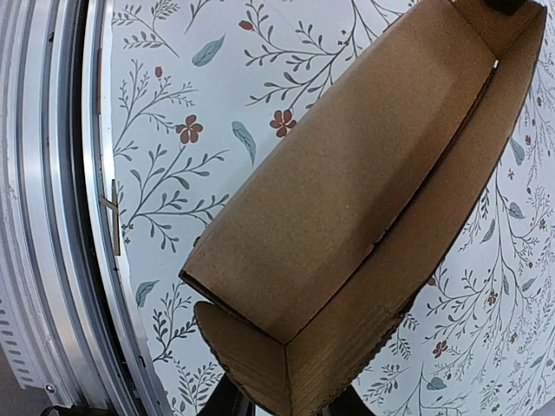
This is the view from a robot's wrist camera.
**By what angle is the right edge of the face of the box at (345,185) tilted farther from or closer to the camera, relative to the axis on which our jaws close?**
4 degrees farther from the camera

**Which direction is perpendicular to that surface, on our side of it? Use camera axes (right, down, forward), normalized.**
[0.06, 0.06, -1.00]

